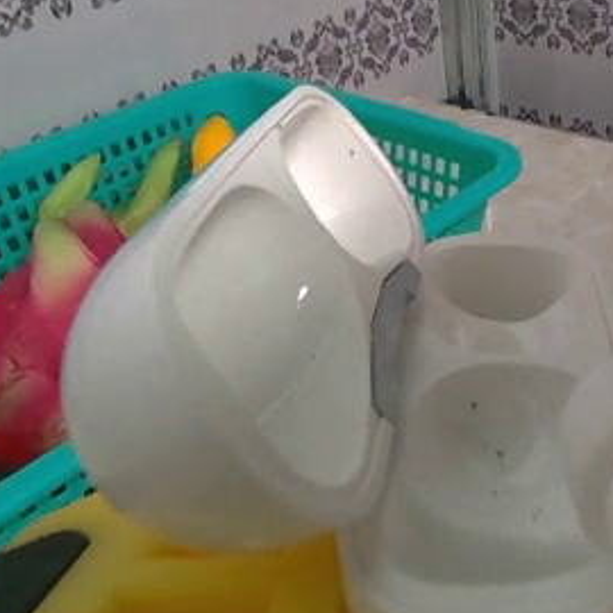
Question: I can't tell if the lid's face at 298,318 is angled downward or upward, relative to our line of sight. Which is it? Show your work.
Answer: Normal (right, down, forward): (0.71, -0.58, -0.41)
Result: Upward

